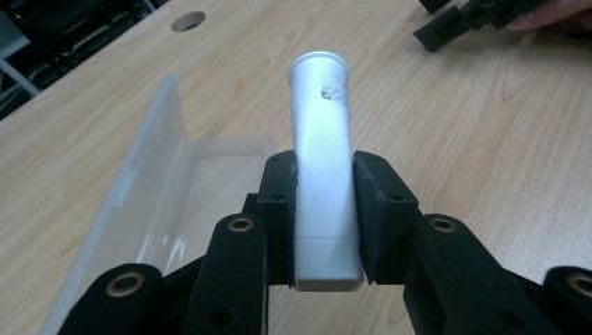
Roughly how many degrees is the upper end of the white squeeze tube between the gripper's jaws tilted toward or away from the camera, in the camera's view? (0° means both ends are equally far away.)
away from the camera by 28°
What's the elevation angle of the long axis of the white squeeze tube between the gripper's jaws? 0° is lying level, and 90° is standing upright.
10°
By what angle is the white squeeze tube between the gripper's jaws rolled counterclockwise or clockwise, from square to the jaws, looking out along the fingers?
counterclockwise by 1°
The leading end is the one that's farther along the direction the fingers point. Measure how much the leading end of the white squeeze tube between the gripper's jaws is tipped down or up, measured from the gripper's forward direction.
up by 47°
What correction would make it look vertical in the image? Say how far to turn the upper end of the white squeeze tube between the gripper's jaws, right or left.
turn it right by 3°
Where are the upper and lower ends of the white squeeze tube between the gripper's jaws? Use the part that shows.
<318, 51> and <330, 291>
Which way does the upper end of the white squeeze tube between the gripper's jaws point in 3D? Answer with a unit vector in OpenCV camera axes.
x=0.00, y=-0.91, z=0.42
